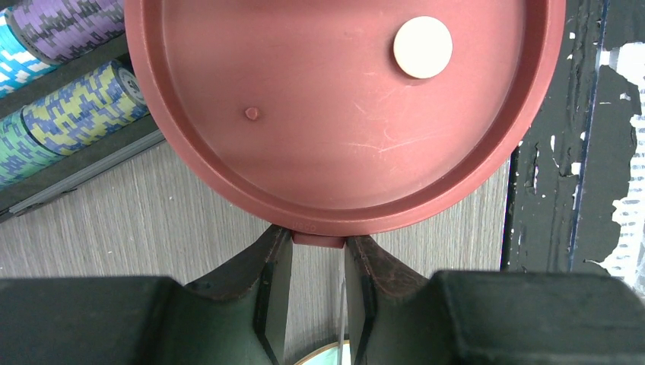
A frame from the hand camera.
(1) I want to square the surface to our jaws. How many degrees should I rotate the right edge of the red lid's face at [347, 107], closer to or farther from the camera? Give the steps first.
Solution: Normal (right, down, forward): [0.01, 0.18, -0.98]
Line between the fingertips: [1.00, 0.00, 0.00]
Result: 0 degrees
